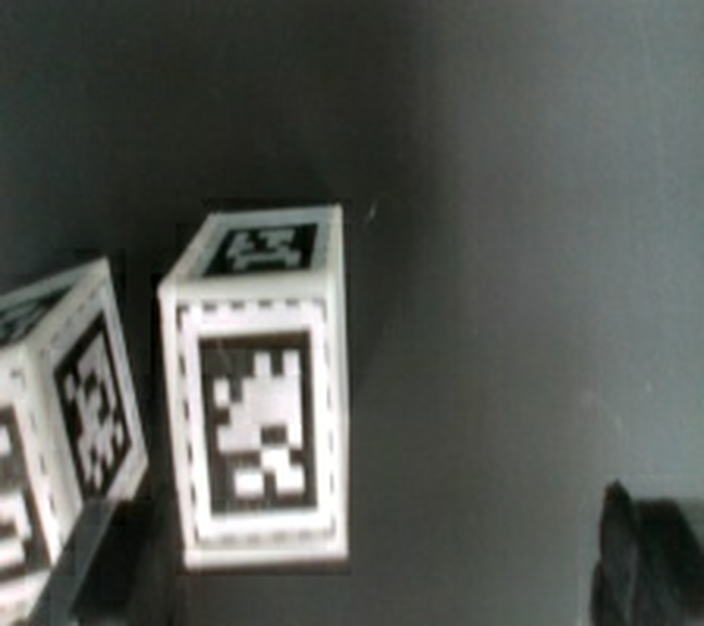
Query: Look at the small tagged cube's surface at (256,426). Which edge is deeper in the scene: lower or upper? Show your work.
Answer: Normal (right, down, forward): (0.00, 0.33, -0.95)
Result: The lower edge
